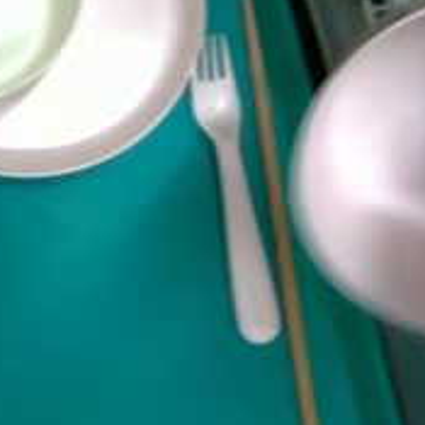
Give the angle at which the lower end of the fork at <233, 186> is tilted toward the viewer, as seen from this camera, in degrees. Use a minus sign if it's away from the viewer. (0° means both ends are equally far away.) 3
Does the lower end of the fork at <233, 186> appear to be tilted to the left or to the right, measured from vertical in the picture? to the right
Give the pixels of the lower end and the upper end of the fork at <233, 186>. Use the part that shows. <262, 343> and <205, 36>
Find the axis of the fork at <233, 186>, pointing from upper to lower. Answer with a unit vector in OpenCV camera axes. (0.17, 0.99, -0.02)
